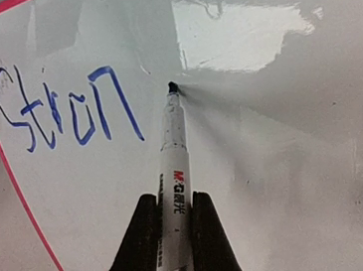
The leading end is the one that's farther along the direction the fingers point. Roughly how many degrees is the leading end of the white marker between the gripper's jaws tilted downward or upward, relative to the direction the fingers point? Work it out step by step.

Ends: upper [173, 82]; lower [176, 270]
Axis, lower to upper (right, down, forward): x=-0.02, y=-0.64, z=0.77
Fingers: x=-0.01, y=-0.69, z=0.72
Result: down by 4 deg

